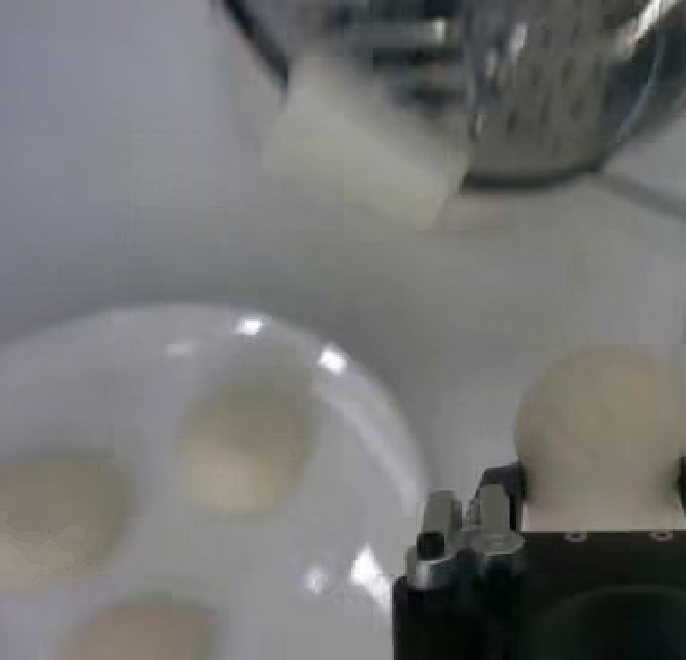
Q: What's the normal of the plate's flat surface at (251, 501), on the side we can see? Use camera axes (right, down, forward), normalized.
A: x=0.10, y=-0.01, z=-0.99
